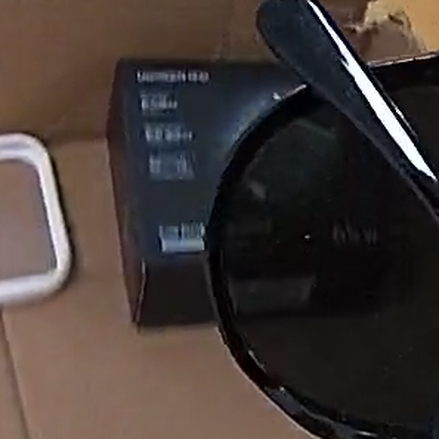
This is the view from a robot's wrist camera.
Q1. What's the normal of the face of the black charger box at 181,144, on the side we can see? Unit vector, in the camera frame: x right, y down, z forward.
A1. (0.15, -0.55, -0.82)

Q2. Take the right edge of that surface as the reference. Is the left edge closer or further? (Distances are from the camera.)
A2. closer

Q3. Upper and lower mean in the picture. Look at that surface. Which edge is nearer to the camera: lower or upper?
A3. lower

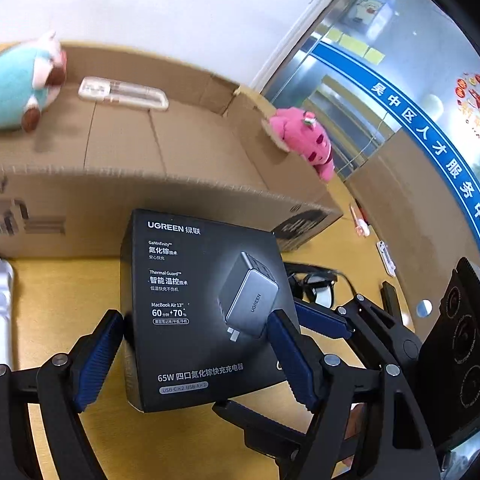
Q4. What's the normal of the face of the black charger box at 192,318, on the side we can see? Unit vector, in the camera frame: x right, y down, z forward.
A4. (0.55, -0.47, -0.69)

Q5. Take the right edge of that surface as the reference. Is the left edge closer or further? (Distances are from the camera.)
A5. closer

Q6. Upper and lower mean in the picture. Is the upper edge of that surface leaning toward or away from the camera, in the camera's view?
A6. away

